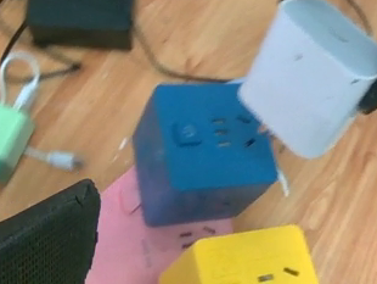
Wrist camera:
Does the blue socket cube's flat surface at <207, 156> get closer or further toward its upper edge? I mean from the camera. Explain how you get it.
Normal (right, down, forward): (0.26, -0.43, -0.87)
Result: further
